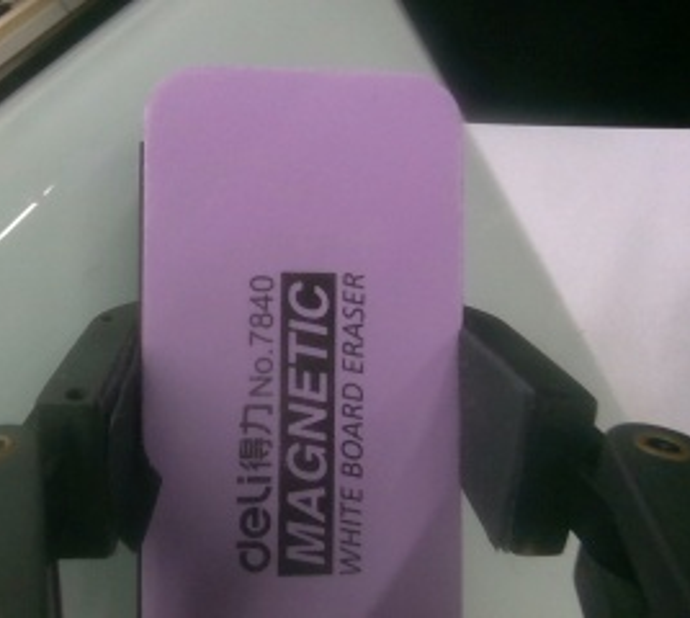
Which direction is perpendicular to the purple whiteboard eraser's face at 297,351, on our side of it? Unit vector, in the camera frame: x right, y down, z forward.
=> [0.25, -0.02, -0.97]
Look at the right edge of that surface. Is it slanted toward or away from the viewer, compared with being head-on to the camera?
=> away from the viewer
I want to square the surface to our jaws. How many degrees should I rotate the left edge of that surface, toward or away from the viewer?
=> turn it away from the viewer by 3 degrees
